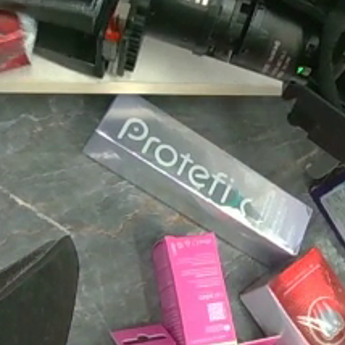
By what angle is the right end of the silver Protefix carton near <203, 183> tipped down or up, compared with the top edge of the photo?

33 degrees down.

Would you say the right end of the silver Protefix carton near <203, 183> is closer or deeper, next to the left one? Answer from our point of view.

Deeper.

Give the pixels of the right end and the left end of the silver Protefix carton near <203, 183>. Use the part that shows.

<302, 246> and <103, 118>

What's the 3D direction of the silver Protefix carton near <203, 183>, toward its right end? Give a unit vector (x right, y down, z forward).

(0.83, 0.54, 0.15)

